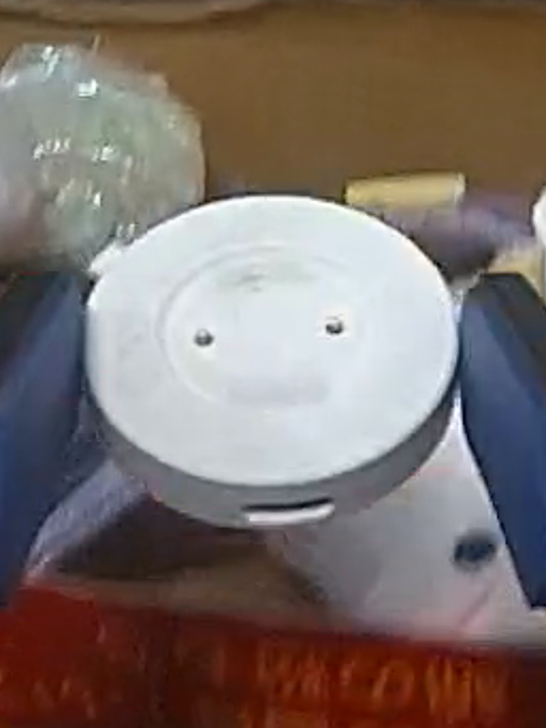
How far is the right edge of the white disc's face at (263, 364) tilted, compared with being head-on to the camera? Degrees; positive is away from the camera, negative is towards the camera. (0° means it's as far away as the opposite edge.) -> -1
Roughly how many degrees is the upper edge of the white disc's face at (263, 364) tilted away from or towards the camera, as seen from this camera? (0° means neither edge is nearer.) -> Away by 39°
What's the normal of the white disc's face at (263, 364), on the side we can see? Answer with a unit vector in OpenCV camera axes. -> [-0.01, -0.63, -0.78]
